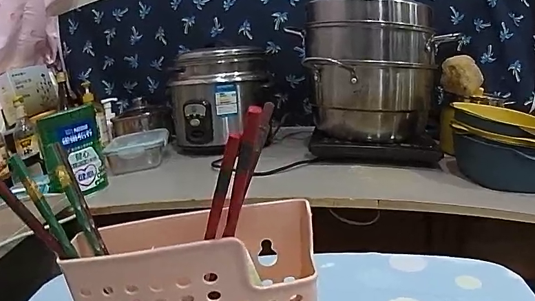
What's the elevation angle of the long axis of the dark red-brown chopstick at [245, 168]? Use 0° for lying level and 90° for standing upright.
64 deg

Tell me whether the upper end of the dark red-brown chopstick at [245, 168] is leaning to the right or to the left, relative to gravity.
right

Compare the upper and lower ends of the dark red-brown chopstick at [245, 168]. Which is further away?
lower

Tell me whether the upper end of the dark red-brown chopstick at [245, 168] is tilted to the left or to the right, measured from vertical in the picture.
right

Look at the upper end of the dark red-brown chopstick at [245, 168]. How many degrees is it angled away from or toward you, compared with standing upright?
20 deg toward

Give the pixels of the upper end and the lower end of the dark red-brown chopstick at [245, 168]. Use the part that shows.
[265, 100] and [227, 237]

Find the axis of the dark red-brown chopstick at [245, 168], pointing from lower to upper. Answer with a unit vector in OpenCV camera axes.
(0.25, -0.84, -0.48)

